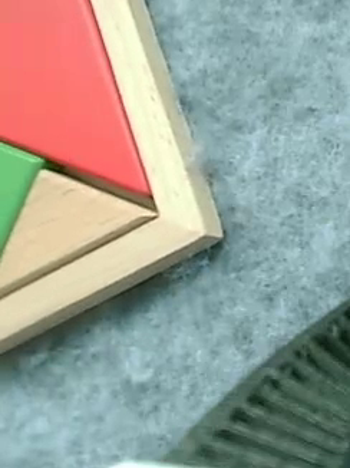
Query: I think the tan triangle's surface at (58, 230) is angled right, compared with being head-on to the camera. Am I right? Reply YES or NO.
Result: NO
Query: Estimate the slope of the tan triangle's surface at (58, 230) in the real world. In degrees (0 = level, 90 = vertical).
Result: 4°
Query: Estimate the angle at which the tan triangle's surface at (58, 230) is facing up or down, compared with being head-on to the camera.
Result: 10° up
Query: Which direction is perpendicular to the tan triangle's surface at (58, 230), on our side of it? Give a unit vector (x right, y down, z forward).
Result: (-0.52, -0.12, -0.84)
